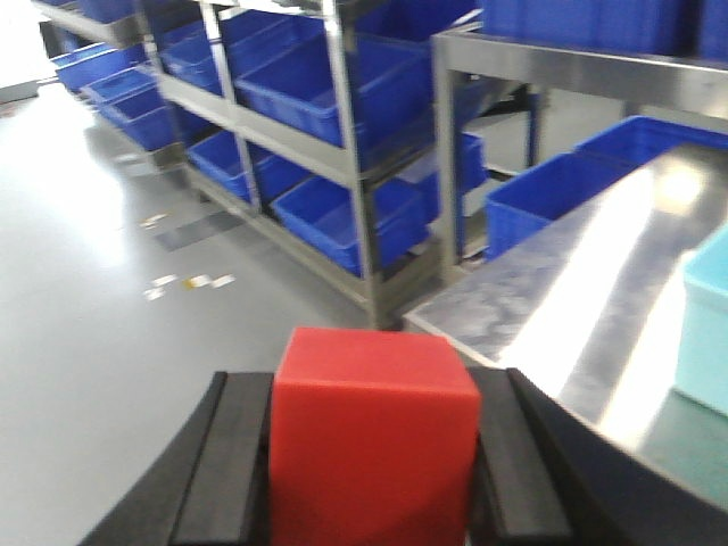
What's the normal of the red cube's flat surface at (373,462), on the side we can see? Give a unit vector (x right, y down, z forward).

(0.02, 0.35, -0.94)

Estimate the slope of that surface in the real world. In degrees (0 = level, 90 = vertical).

77 degrees

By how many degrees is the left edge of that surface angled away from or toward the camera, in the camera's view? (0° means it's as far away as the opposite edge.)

2 degrees toward

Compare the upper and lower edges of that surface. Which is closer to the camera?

upper

